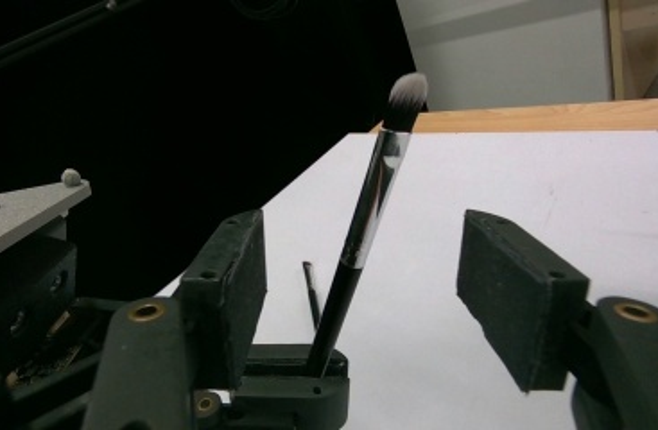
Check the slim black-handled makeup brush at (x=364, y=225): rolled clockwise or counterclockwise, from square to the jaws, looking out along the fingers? clockwise
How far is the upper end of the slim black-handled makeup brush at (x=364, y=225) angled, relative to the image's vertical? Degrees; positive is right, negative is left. 19
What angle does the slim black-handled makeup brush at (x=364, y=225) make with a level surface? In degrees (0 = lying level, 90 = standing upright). 51°
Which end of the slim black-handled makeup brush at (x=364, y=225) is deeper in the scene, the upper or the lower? the lower end
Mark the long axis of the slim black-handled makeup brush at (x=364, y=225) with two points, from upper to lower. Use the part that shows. (x=416, y=72) and (x=312, y=377)
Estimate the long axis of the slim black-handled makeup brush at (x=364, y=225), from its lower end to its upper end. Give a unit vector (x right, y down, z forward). (0.24, -0.85, -0.47)
